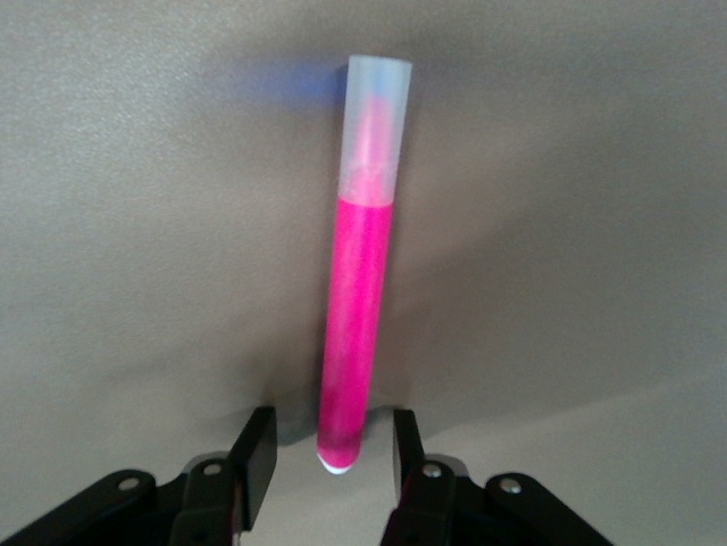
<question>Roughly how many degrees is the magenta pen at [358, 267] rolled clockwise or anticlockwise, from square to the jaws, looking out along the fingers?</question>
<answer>7° clockwise</answer>
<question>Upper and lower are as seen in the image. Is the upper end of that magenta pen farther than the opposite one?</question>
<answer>no</answer>
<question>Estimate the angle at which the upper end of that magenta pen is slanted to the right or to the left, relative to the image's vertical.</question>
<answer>6° to the right</answer>
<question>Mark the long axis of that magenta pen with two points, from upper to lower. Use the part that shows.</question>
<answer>[381, 57] and [336, 473]</answer>
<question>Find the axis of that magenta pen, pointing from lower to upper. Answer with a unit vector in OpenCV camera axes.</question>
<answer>(0.11, -0.93, -0.35)</answer>
